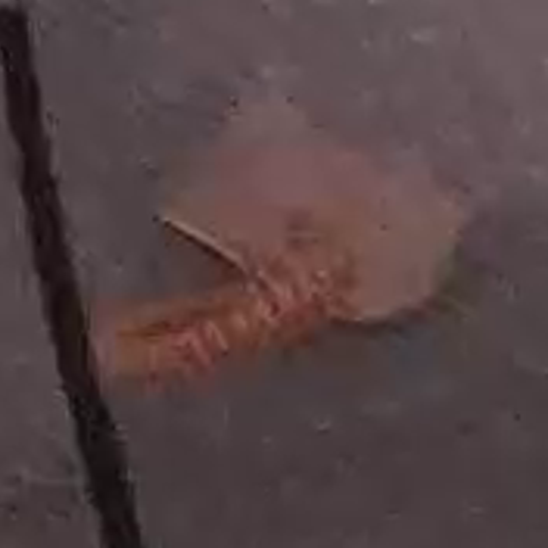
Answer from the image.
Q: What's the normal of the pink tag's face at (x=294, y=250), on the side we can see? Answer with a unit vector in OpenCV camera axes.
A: [0.06, -0.38, -0.92]
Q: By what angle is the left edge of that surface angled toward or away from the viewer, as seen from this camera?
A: 4 degrees toward
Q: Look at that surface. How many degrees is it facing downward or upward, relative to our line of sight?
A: 23 degrees up
